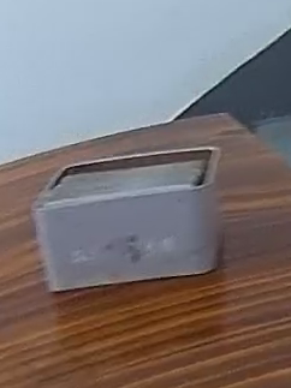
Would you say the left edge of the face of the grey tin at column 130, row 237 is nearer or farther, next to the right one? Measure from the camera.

Farther.

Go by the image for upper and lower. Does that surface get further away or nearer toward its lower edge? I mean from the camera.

Further away.

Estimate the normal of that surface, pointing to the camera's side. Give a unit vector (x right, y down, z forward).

(-0.15, 0.35, -0.92)

